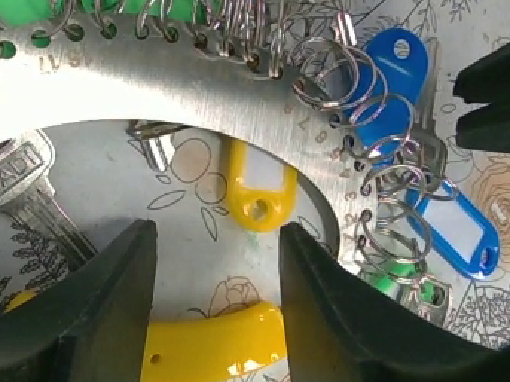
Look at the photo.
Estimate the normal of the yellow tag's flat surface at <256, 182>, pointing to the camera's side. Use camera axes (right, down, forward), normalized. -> [0.52, 0.08, -0.85]
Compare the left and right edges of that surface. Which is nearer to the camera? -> left
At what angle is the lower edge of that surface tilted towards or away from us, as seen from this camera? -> 4° away
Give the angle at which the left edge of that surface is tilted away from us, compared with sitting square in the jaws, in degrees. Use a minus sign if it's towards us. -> -28
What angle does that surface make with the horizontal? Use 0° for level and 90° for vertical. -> 4°
